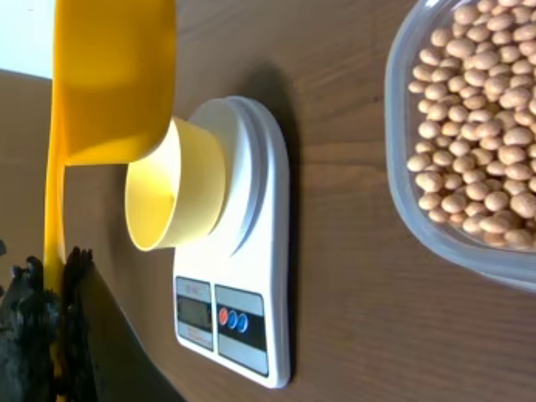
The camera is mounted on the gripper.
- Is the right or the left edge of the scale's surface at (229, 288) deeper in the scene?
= The left edge.
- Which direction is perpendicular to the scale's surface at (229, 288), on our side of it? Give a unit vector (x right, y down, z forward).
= (-0.82, 0.02, -0.57)
